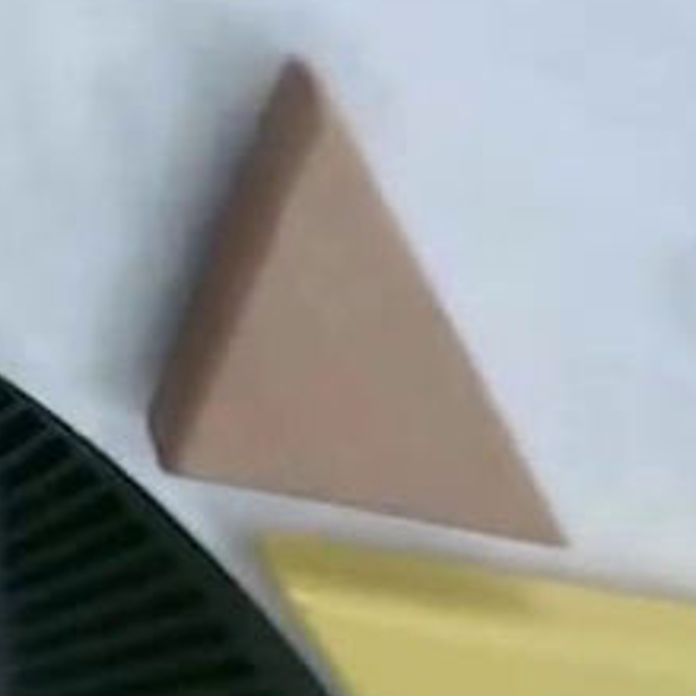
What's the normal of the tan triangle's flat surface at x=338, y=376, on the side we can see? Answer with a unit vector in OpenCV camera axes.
(0.25, 0.49, -0.83)

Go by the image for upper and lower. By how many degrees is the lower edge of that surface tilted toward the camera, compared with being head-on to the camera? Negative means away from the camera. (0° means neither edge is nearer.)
-31

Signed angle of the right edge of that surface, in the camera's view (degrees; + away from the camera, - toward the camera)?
17

